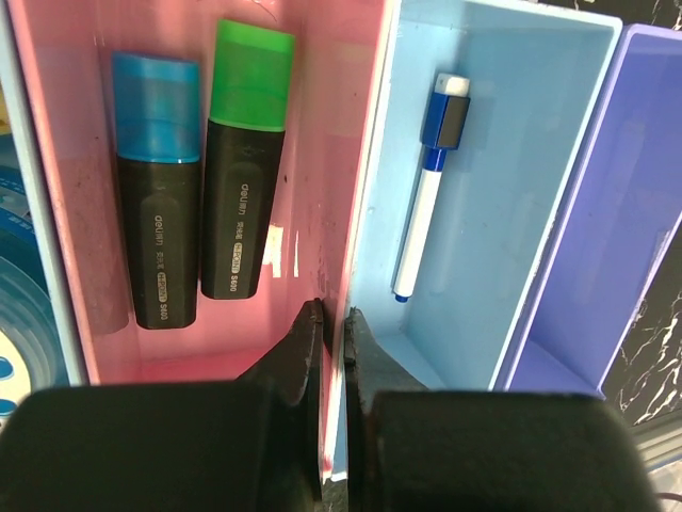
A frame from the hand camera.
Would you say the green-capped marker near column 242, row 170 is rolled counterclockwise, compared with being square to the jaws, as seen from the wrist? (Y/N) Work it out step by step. Ends: upper column 257, row 26; lower column 228, row 299
Axis, lower to upper (right, down, forward): (0.20, -0.88, -0.42)
Fingers: (0.01, -0.76, 0.66)
Result: N
